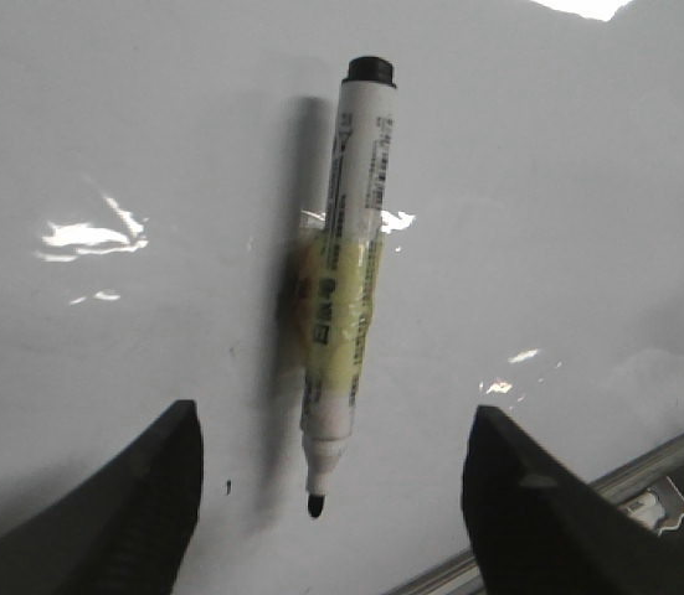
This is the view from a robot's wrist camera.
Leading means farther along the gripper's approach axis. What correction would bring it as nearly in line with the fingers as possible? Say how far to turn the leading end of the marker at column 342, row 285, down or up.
turn it 74° down
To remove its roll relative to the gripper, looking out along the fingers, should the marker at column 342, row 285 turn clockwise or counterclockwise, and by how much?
turn it 5° counterclockwise
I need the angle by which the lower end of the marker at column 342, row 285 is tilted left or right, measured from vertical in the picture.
7° left
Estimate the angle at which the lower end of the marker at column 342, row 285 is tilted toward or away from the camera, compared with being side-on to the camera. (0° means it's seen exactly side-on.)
7° away from the camera
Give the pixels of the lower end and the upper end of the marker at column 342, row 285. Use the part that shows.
column 314, row 517 and column 370, row 56
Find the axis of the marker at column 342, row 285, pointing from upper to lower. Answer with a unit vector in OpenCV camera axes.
x=-0.12, y=0.99, z=0.12
